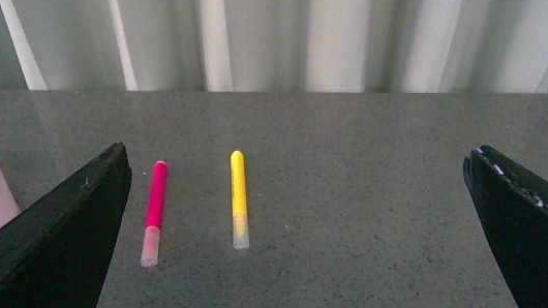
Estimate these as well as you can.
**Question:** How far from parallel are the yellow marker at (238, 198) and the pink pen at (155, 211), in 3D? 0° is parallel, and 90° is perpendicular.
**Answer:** 3 degrees

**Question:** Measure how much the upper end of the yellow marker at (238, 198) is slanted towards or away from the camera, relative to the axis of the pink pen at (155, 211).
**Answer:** 1 degree towards

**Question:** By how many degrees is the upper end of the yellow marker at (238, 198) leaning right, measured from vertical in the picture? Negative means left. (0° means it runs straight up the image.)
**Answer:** -2

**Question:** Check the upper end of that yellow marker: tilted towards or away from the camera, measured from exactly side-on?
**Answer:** away

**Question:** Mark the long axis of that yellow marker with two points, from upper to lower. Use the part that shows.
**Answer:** (237, 151) and (240, 249)

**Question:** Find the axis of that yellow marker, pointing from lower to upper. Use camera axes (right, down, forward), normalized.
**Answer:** x=-0.10, y=-0.68, z=0.73

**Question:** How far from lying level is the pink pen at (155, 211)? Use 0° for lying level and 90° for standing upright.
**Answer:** 1 degree

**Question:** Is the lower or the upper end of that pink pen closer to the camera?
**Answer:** lower

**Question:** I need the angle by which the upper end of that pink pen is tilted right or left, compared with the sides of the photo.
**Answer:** 8 degrees right

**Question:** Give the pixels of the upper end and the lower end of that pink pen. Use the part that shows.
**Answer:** (162, 161) and (147, 266)

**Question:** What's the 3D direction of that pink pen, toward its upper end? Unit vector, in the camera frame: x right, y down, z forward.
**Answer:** x=-0.14, y=-0.66, z=0.74

